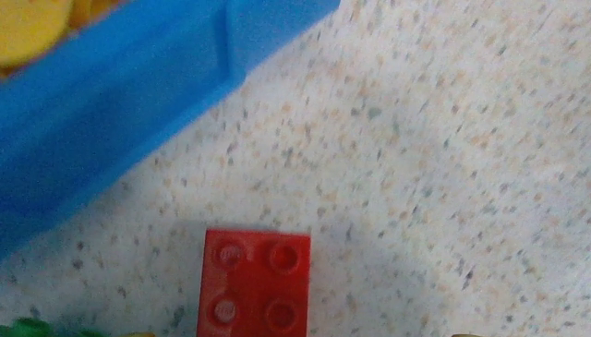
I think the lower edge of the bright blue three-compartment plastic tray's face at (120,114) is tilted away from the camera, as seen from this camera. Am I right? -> yes
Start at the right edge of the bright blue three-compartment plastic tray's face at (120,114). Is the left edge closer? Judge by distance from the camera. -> yes
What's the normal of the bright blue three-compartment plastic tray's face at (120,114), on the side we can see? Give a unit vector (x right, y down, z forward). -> [0.65, 0.73, -0.20]
